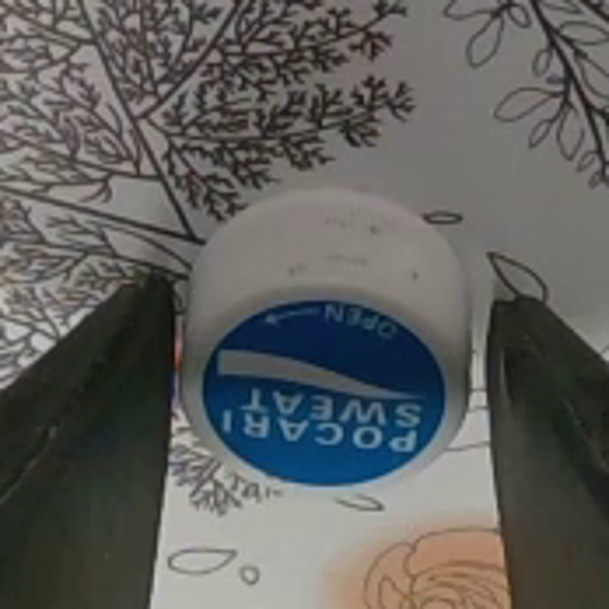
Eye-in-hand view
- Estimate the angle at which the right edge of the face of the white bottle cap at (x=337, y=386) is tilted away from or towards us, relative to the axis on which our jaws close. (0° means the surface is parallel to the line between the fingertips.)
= 0°
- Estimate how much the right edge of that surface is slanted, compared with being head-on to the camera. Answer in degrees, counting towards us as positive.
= 1
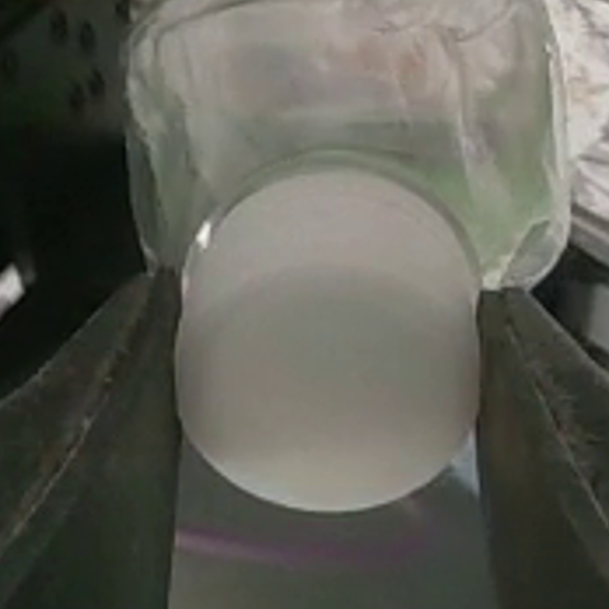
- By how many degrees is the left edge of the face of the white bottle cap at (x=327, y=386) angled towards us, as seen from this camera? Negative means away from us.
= -4
